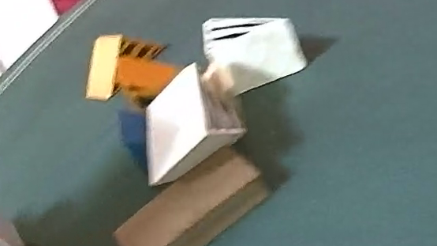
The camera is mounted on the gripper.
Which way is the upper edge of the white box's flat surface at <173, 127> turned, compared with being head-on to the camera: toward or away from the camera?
away from the camera

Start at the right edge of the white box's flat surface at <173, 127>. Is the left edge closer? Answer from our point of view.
nope

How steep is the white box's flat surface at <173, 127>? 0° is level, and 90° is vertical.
20°

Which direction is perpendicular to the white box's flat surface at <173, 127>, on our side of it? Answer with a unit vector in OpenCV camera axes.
x=-0.64, y=-0.50, z=-0.59

